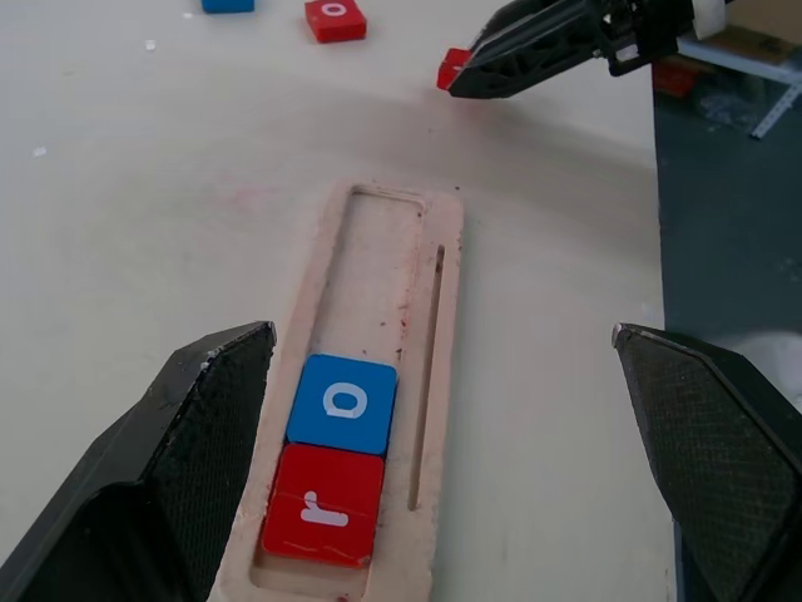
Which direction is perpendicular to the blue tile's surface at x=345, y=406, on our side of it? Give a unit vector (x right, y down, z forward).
x=0.13, y=-0.56, z=-0.82
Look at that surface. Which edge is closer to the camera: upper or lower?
The lower edge.
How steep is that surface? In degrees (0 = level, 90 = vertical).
1 degree.
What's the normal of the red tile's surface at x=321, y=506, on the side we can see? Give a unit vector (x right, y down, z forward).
x=0.13, y=-0.57, z=-0.81
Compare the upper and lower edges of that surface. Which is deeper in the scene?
The upper edge.
